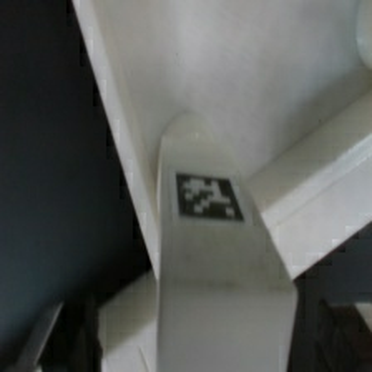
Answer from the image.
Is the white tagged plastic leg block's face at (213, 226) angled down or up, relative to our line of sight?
up
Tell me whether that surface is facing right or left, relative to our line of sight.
right
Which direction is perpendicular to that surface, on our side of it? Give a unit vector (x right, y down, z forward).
x=0.09, y=-0.93, z=-0.36
